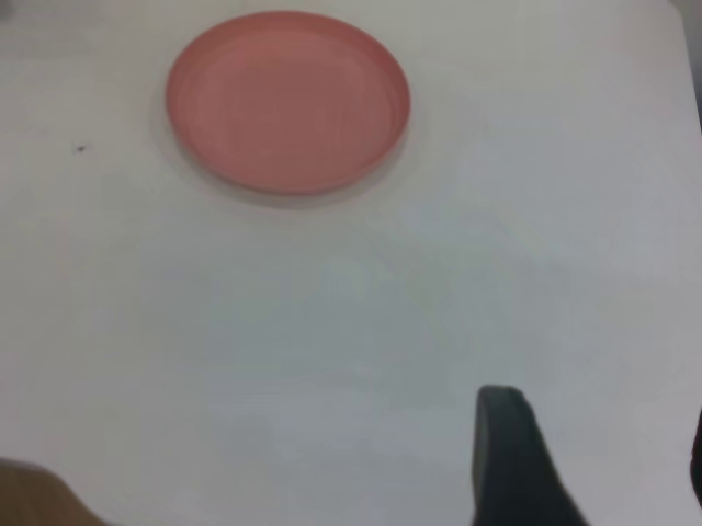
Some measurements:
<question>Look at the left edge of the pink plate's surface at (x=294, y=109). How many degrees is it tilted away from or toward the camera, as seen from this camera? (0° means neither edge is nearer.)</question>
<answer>Toward the camera by 1°</answer>
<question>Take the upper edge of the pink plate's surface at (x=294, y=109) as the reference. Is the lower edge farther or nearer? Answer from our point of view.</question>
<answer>Nearer</answer>
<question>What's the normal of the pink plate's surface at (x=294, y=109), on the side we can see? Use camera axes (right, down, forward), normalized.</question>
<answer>[0.08, -0.52, -0.85]</answer>
